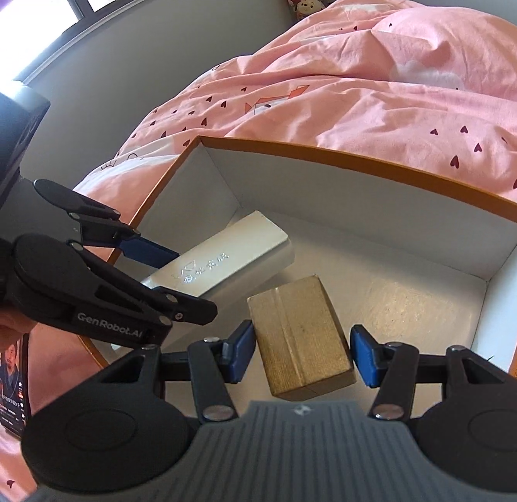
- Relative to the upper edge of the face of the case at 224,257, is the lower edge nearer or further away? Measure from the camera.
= nearer
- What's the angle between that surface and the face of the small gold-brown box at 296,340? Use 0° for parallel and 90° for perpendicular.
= 10 deg
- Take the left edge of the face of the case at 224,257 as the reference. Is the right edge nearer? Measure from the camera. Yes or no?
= yes
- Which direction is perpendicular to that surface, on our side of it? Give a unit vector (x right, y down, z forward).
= (-0.20, -0.62, -0.76)
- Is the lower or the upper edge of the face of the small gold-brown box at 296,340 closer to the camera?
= lower
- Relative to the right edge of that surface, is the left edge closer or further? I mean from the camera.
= further
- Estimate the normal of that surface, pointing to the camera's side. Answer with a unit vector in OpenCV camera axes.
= (-0.32, -0.50, -0.81)
